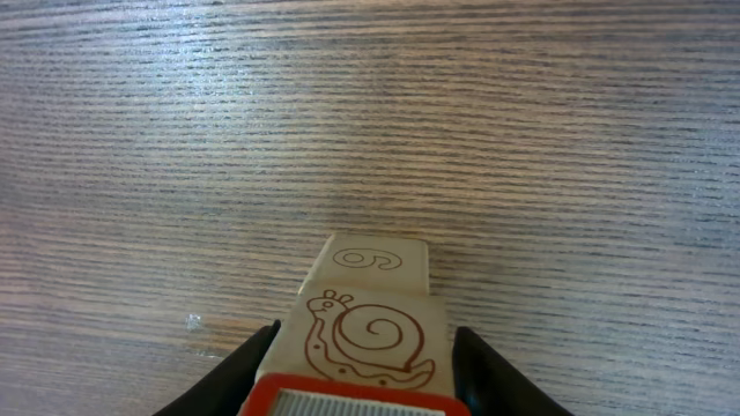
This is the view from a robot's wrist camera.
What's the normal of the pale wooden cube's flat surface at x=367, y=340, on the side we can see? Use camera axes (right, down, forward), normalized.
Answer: (0.04, -0.93, -0.36)
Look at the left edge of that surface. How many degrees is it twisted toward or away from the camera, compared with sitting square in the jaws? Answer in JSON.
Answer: {"direction": "toward", "degrees": 2}
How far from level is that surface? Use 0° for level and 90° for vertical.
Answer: 87 deg.
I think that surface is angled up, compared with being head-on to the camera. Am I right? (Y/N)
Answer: Y
